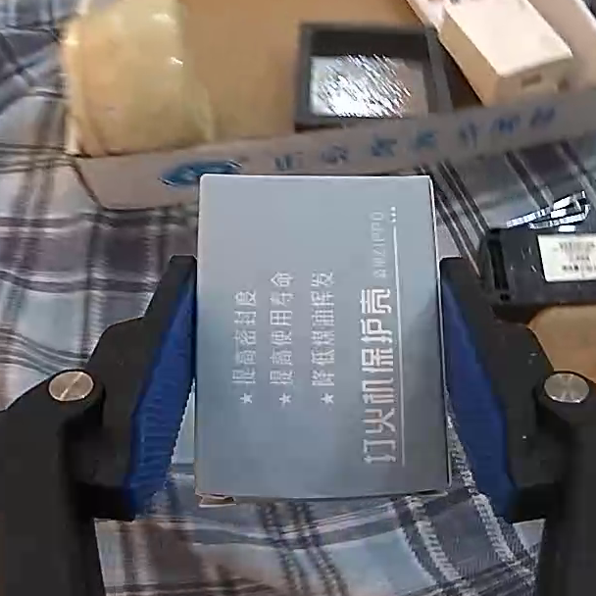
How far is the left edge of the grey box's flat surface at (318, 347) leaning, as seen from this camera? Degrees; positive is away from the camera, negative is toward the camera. -3
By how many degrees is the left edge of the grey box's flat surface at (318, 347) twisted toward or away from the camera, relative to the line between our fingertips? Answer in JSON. {"direction": "toward", "degrees": 2}
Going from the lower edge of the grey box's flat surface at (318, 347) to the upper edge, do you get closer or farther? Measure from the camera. farther
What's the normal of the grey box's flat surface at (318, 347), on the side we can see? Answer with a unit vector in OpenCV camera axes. [0.02, -0.26, -0.97]
